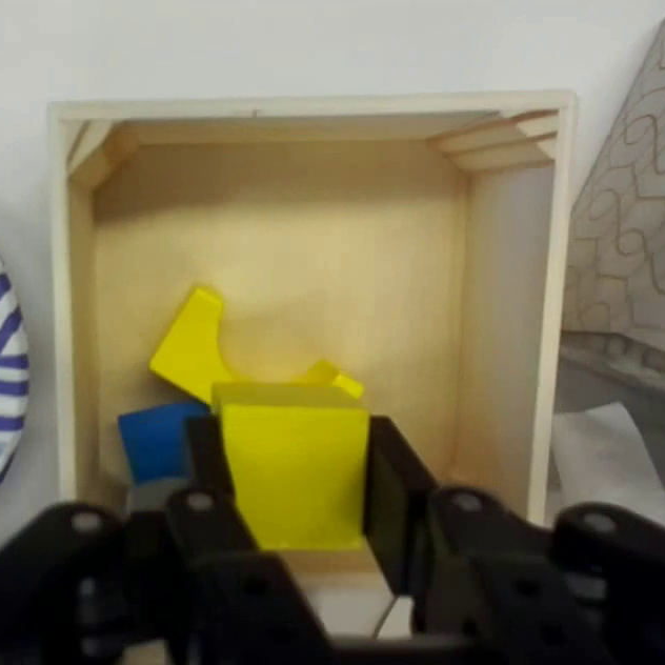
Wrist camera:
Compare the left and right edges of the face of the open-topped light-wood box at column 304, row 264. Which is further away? Right
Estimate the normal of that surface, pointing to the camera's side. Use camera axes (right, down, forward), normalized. [0.19, 0.14, -0.97]
